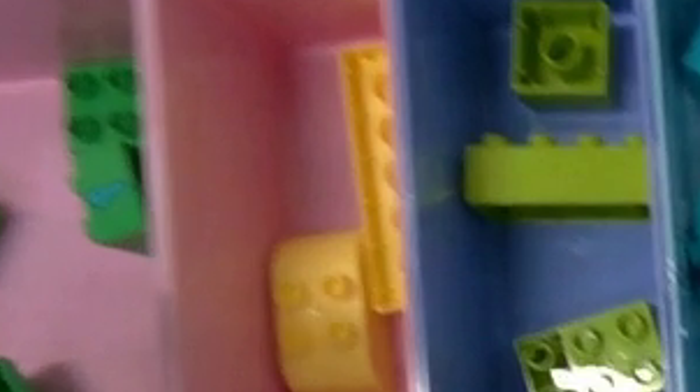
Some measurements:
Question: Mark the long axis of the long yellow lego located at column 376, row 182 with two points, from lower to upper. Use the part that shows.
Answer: column 389, row 312 and column 362, row 44

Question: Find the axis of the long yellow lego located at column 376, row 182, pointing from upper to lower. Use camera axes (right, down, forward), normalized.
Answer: (0.05, 0.94, -0.33)

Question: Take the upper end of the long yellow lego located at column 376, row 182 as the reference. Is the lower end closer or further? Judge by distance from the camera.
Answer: Closer.

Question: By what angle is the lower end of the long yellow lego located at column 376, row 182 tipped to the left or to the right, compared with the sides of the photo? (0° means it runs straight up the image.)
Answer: 6° to the right.

